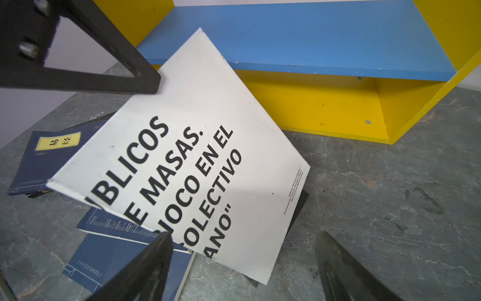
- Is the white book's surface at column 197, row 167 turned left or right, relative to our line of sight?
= Right.
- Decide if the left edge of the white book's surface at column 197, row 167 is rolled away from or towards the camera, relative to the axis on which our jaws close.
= Towards.
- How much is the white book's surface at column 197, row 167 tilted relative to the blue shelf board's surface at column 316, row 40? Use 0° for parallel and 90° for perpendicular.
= 51 deg.
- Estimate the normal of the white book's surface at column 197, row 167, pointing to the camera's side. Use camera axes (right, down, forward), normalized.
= (0.59, -0.02, -0.81)
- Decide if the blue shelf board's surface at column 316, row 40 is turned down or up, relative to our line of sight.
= Up.
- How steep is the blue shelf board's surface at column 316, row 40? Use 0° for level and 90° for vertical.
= 1 deg.
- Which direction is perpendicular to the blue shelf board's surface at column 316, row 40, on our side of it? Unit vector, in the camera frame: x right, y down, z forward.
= (-0.12, -0.52, -0.85)
